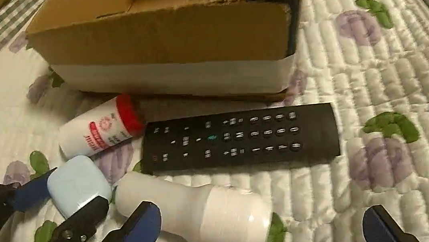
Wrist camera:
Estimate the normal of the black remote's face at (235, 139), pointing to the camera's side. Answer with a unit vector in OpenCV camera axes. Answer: (-0.25, -0.43, -0.86)
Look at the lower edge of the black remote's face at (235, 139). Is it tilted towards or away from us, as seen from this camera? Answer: towards us
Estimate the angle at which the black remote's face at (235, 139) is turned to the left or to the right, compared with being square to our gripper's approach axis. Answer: 6 deg to the left
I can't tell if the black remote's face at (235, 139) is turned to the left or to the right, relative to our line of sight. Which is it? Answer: to the left
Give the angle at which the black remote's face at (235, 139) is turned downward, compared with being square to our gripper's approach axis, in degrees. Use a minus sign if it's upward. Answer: -38
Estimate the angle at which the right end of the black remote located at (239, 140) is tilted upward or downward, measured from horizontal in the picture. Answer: 7 deg upward
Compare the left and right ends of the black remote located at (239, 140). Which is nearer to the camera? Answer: the right end
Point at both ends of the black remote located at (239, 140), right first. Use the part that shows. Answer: (338, 128) and (139, 151)
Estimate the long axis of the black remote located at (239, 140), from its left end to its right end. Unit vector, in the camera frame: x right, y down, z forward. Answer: (0.97, -0.12, -0.22)
